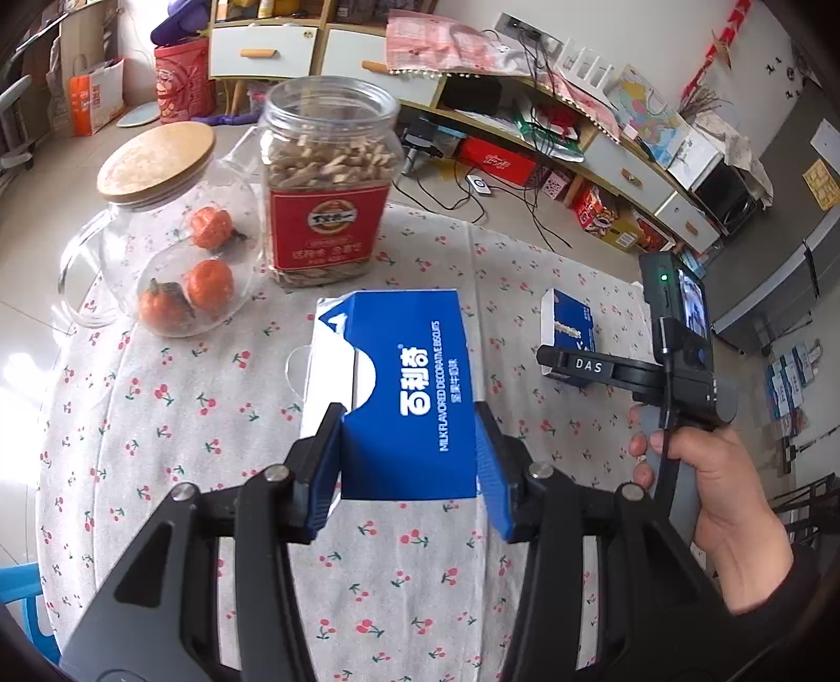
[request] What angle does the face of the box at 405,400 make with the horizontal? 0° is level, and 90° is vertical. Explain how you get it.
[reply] Normal (right, down, forward): [0.05, -0.47, -0.88]
Up: [0.31, -0.45, -0.84]
Result: 15 degrees
